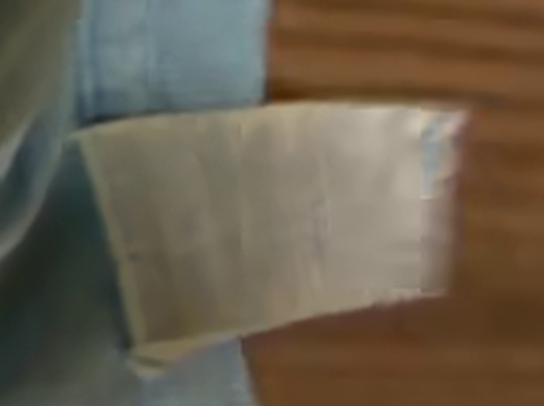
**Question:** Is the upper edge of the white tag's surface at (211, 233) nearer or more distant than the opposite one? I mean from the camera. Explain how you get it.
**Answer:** Normal (right, down, forward): x=0.49, y=0.45, z=-0.75
Result: nearer

